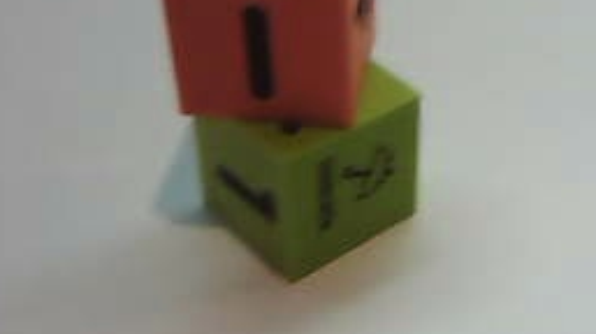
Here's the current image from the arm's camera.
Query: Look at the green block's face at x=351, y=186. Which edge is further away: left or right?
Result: Right
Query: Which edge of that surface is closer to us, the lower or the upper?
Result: Upper
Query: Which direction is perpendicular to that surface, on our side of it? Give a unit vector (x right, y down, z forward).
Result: x=0.57, y=0.50, z=-0.65
